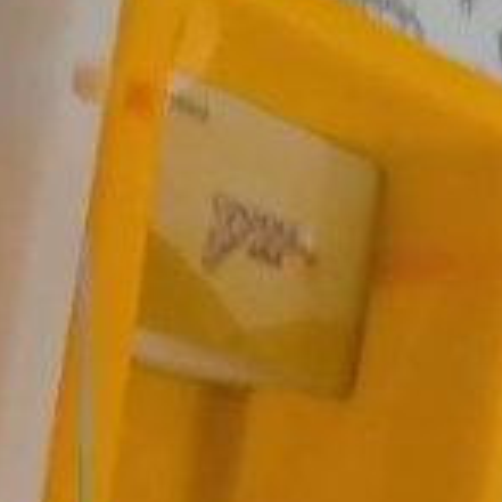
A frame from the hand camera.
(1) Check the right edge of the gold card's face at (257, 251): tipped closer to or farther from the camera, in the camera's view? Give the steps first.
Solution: Normal (right, down, forward): [0.68, -0.08, -0.73]
Result: Farther.
